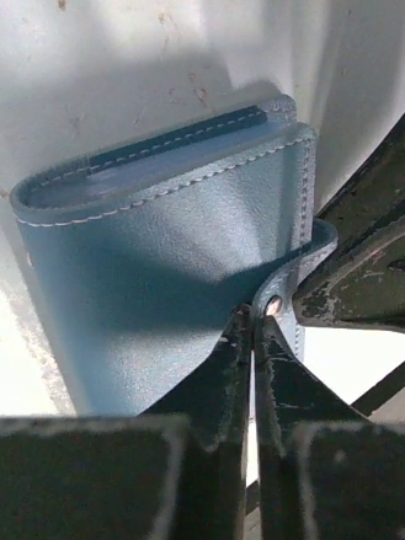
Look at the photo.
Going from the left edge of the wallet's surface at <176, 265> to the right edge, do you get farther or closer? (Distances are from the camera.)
Farther
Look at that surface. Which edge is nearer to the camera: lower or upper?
The upper edge
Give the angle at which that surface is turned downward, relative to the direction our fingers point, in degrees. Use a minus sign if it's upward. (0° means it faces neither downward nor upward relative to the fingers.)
-14
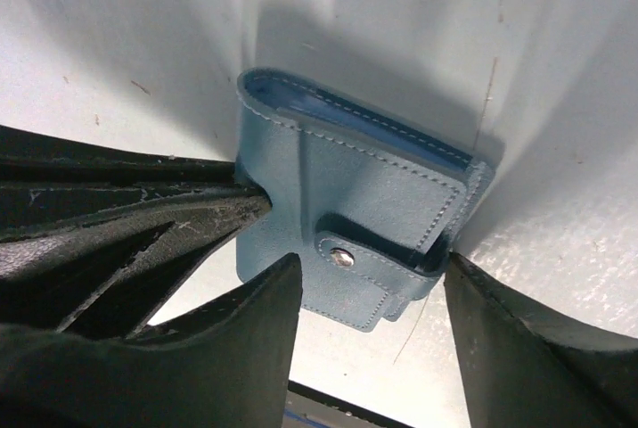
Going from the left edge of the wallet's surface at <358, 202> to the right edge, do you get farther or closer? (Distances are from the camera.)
Closer
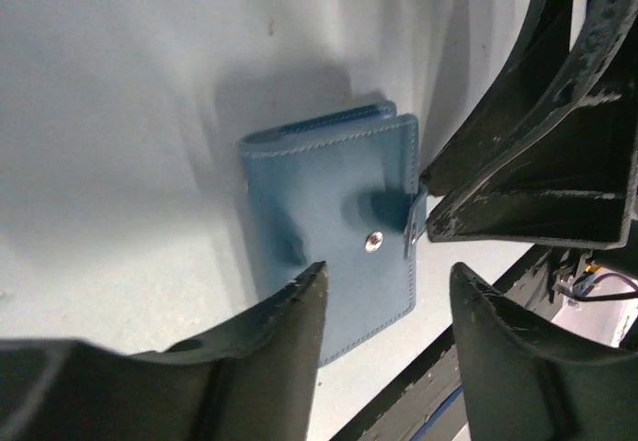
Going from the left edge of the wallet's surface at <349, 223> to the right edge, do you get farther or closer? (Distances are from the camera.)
Farther
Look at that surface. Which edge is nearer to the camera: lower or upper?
The upper edge
